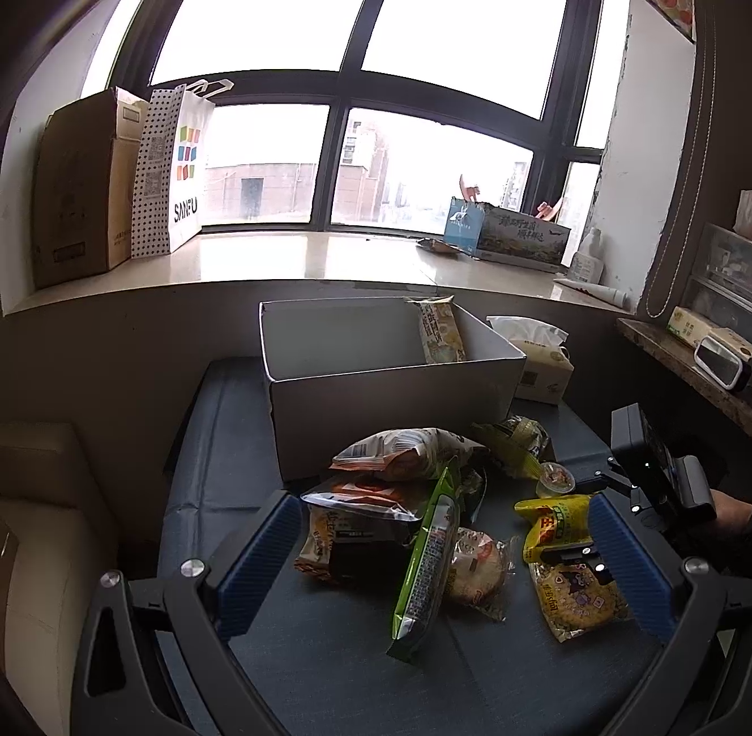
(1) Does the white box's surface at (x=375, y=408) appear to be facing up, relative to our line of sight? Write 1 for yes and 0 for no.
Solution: 0
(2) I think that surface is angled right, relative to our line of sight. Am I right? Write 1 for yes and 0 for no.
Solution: 1
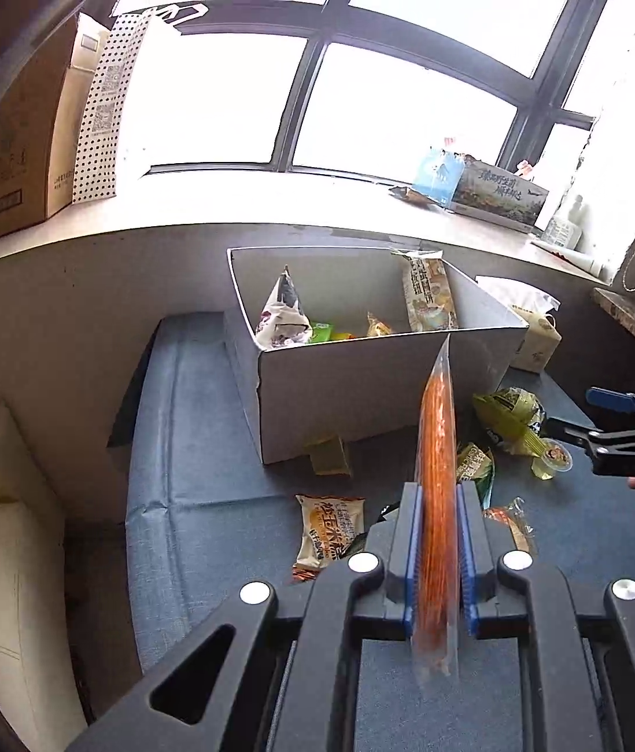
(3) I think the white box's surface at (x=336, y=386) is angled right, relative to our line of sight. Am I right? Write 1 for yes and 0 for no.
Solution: 1
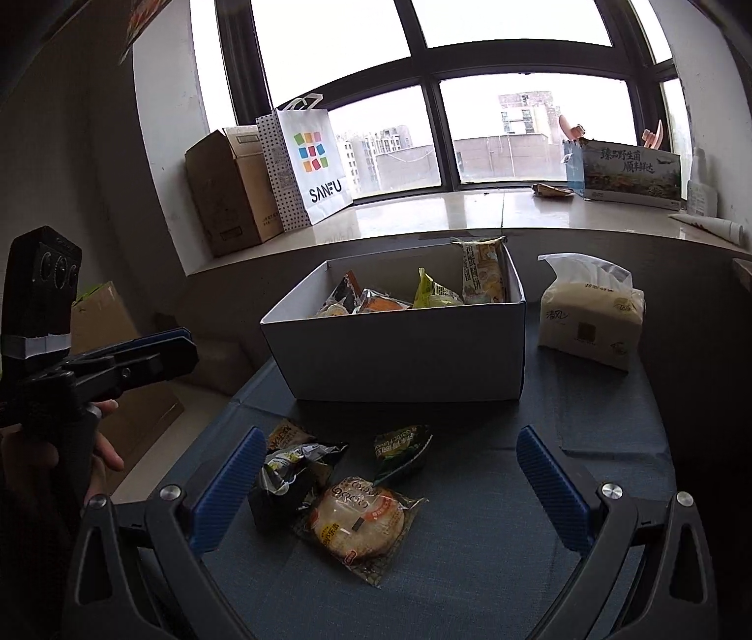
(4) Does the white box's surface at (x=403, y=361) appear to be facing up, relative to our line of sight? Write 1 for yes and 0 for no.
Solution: 0
